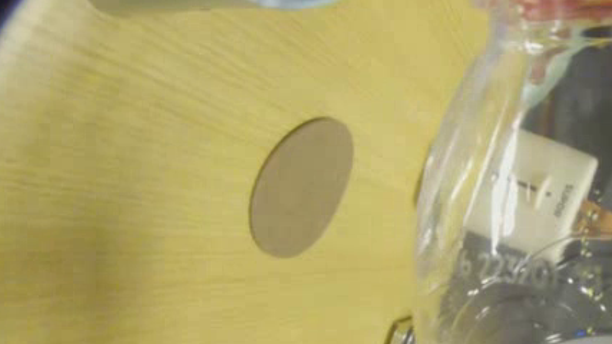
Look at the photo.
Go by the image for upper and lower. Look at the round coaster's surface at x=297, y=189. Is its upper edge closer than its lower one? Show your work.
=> Normal (right, down, forward): (0.70, 0.26, -0.66)
Result: Yes
